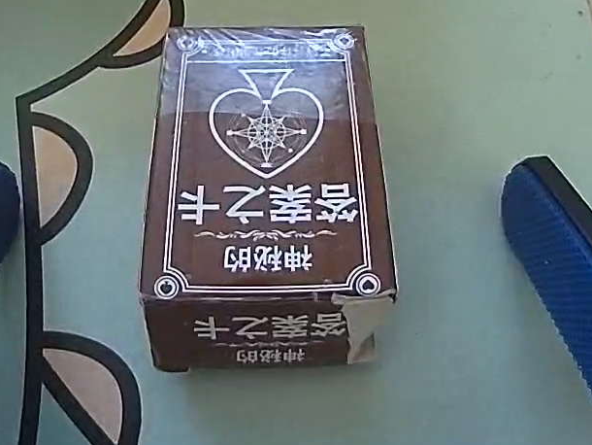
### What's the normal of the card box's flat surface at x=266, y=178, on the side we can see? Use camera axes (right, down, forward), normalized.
(0.04, -0.38, -0.92)

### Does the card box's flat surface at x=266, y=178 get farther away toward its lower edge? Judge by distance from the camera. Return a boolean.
false

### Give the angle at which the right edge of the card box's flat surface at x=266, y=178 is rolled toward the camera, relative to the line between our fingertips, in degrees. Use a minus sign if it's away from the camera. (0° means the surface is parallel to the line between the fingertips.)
1

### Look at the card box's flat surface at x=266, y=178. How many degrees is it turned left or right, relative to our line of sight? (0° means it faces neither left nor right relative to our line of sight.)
0°

